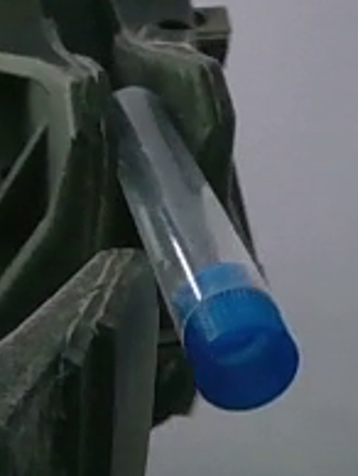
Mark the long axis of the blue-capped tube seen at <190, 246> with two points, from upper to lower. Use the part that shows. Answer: <115, 92> and <267, 402>
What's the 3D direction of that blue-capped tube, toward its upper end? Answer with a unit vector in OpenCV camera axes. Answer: [-0.23, -0.48, 0.85]
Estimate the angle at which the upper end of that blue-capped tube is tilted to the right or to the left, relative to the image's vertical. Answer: Left by 26 degrees.
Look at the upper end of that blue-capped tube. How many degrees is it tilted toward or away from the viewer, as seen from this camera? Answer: Away by 60 degrees.
